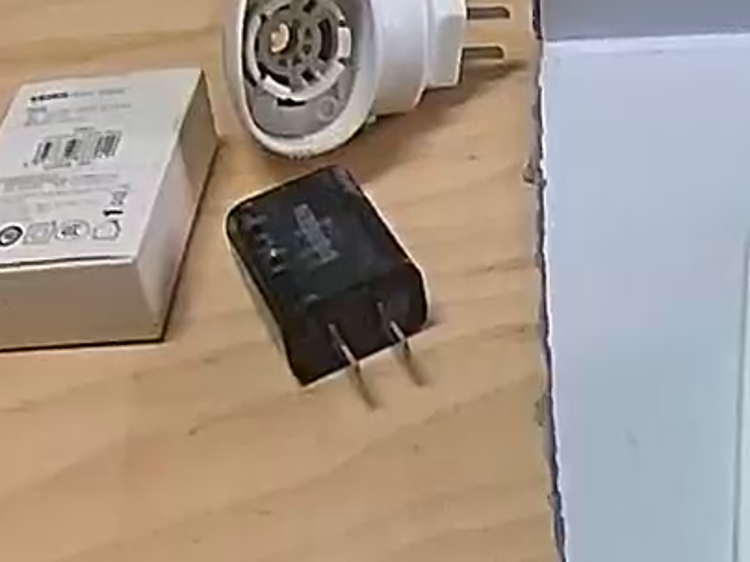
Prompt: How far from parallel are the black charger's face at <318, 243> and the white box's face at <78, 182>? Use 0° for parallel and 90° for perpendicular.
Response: 1°

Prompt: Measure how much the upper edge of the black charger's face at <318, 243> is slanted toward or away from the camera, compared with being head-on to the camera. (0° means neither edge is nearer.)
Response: away from the camera by 49°

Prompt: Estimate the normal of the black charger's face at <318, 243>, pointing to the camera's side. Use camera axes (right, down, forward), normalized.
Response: (-0.17, -0.72, -0.67)

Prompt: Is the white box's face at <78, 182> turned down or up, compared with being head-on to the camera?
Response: up

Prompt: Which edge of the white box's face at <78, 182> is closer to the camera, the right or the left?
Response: the right edge

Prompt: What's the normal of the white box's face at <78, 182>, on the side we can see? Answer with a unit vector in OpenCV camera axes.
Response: (-0.16, -0.74, -0.65)

